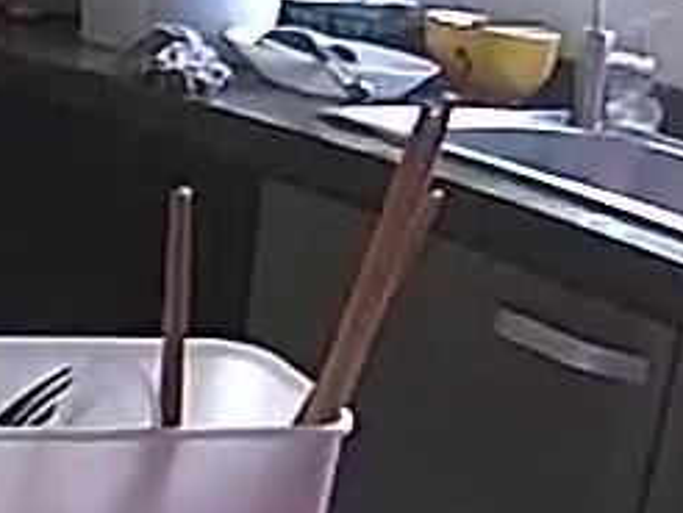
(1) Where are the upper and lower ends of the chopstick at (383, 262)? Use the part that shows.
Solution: (445, 93) and (316, 430)
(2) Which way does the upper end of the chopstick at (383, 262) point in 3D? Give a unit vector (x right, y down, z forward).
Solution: [0.36, -0.89, -0.29]
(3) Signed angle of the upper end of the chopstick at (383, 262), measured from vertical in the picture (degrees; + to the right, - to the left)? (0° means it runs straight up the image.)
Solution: 21
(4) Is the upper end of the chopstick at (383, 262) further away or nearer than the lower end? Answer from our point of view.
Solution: nearer
